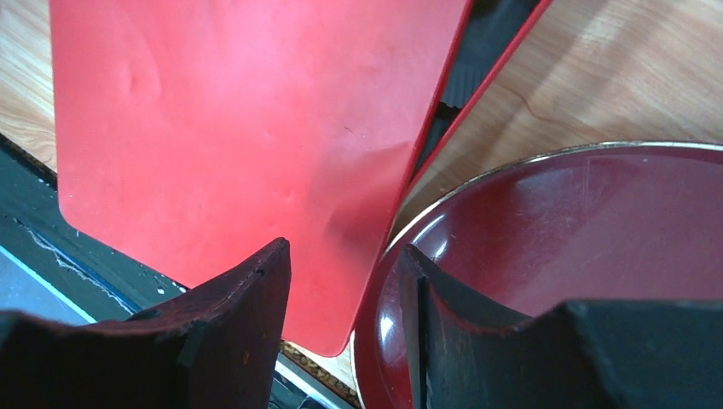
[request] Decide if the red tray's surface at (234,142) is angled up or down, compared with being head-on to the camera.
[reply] down
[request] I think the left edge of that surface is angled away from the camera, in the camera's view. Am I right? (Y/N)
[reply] Y
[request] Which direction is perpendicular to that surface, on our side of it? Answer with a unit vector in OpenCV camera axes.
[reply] (-0.30, 0.28, -0.91)
